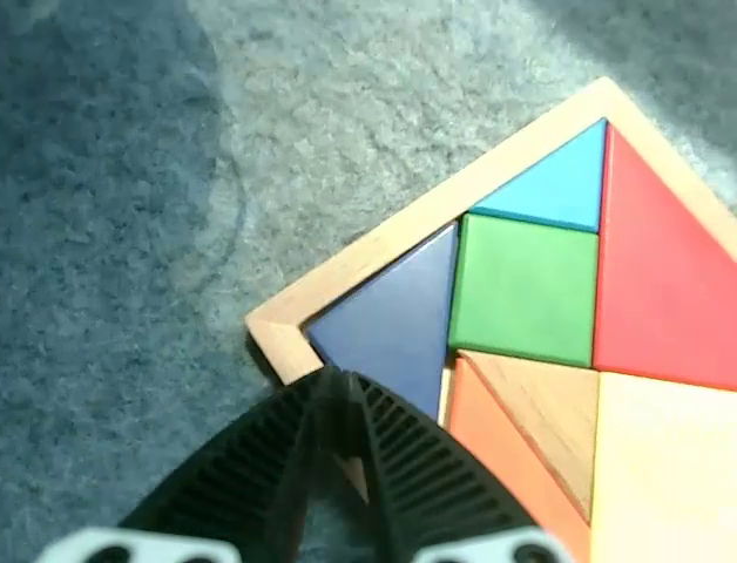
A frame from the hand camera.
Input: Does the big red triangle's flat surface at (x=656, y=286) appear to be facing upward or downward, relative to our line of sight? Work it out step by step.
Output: Normal (right, down, forward): [0.05, -0.25, -0.97]
Result: up
